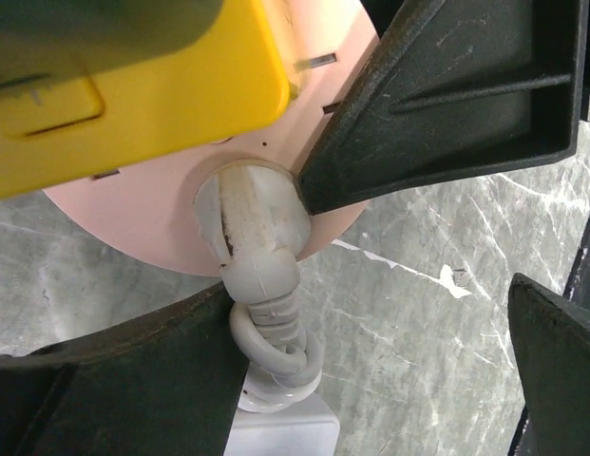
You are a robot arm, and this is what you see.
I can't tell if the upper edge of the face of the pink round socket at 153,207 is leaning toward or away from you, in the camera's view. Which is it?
Toward me

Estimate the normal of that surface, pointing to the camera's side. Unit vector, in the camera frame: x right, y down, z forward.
x=0.09, y=0.53, z=-0.84

